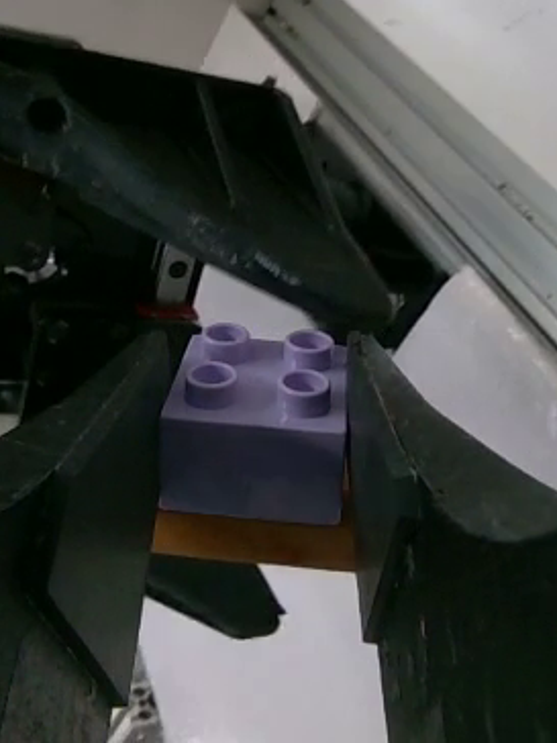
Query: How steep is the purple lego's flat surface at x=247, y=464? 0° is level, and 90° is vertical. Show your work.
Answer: Normal (right, down, forward): (-0.09, 0.47, -0.88)
Up: (-0.81, -0.05, -0.58)
Result: 56 degrees.
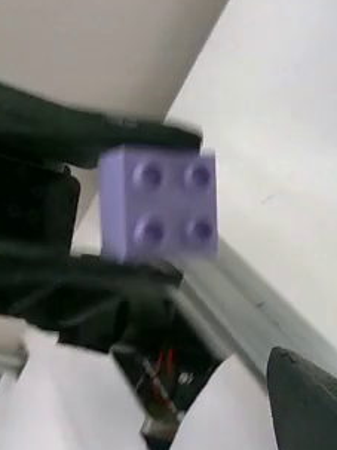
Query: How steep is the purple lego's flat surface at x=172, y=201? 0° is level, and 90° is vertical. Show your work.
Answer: Normal (right, down, forward): (0.22, -0.10, -0.97)
Up: (-0.78, -0.32, -0.53)
Result: 68 degrees.
